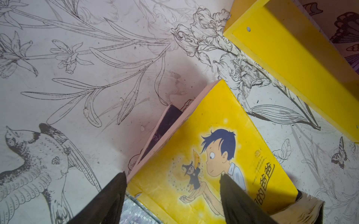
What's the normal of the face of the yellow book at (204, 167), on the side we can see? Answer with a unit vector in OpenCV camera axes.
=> [0.36, 0.01, -0.93]
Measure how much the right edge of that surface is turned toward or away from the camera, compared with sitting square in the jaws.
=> away from the camera by 17°
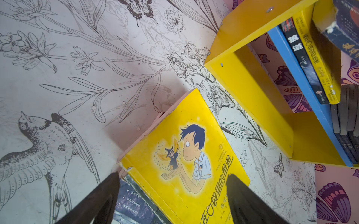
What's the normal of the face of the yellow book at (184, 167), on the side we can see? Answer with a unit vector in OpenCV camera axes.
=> [0.54, -0.08, -0.84]
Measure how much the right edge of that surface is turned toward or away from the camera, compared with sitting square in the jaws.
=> away from the camera by 29°
